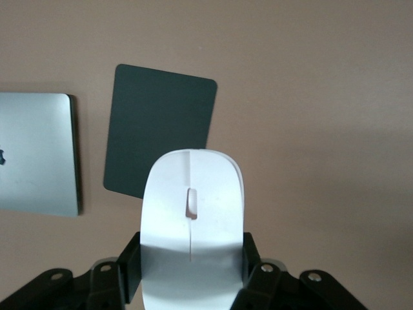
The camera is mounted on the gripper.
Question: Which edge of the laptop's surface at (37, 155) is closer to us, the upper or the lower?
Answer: upper

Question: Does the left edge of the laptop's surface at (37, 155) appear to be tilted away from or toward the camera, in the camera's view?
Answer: away

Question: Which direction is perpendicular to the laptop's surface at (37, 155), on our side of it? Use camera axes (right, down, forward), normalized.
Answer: [-0.19, 0.17, -0.97]

